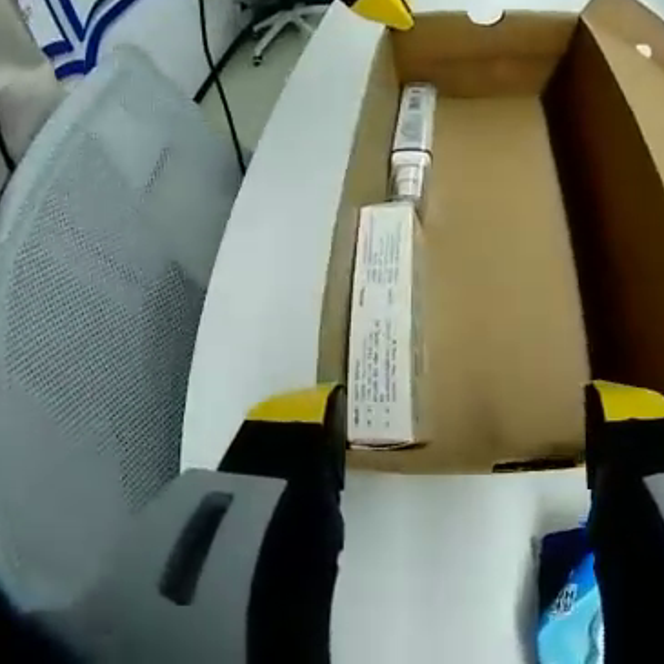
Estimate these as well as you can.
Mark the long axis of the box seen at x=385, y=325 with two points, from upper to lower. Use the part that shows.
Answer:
x=388, y=201 and x=388, y=448
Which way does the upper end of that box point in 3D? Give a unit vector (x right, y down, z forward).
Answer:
(0.07, -0.96, 0.28)
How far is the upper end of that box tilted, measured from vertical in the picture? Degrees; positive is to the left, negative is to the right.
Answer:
0
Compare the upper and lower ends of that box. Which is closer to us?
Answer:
Lower
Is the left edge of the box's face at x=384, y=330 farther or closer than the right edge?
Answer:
Farther
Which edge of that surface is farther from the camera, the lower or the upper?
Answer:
Upper
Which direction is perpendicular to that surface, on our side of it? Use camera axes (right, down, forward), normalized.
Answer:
(-0.28, -0.29, -0.91)
